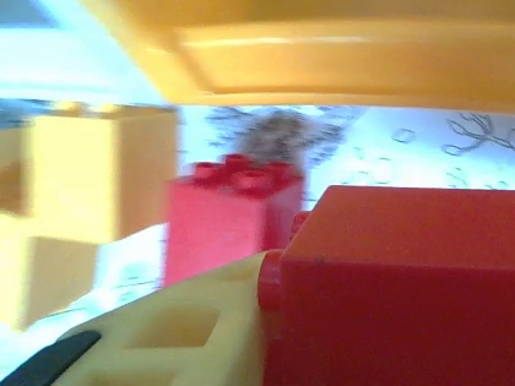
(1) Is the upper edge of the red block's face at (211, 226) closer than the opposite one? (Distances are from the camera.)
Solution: yes
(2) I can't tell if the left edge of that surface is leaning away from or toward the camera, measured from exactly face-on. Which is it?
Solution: away from the camera
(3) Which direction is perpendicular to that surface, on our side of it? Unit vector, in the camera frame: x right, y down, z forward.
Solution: x=-0.44, y=0.22, z=-0.87
